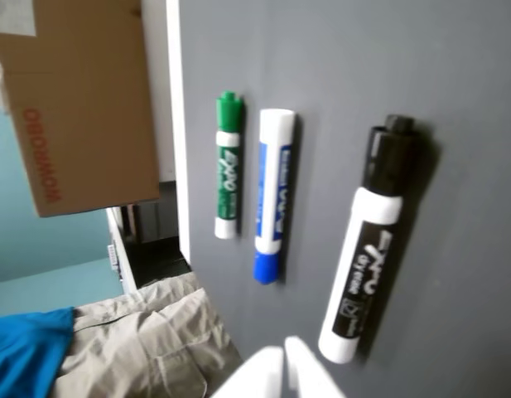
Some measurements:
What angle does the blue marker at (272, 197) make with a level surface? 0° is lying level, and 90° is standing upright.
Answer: 0°
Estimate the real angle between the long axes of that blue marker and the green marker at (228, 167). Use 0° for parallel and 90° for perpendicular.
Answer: 0°
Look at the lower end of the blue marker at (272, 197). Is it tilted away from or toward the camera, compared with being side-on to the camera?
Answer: Away
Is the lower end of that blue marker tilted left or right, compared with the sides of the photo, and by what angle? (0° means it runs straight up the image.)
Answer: 5° left
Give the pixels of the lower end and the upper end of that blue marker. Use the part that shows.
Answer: (265, 284) and (279, 109)
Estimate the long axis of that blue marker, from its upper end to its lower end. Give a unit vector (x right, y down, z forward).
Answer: [-0.05, 0.91, 0.40]
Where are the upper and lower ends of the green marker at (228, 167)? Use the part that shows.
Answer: (228, 91) and (227, 238)
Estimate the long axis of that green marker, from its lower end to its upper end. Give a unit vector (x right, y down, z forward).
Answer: [0.05, -0.91, -0.41]
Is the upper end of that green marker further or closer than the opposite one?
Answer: Closer
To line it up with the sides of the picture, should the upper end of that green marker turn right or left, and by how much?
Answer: 0°
